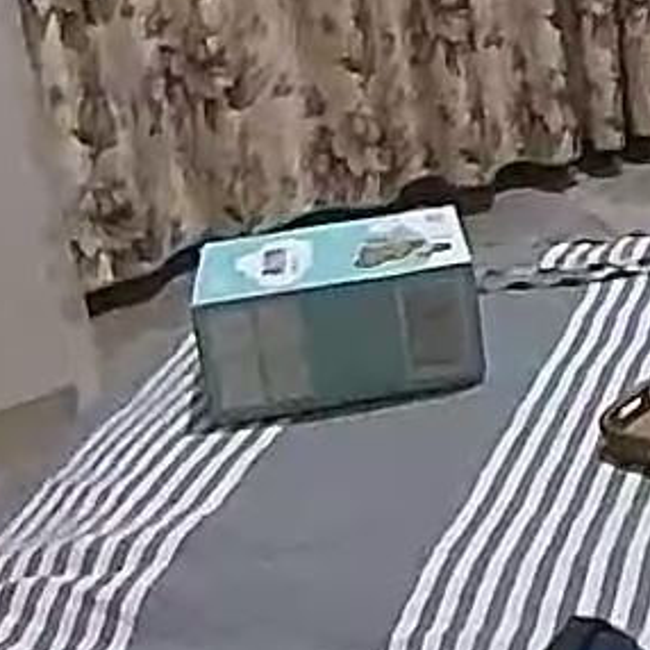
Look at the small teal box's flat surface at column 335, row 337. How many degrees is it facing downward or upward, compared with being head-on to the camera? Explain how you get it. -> Normal (right, down, forward): [-0.01, 0.29, -0.96]
Result: down by 17°
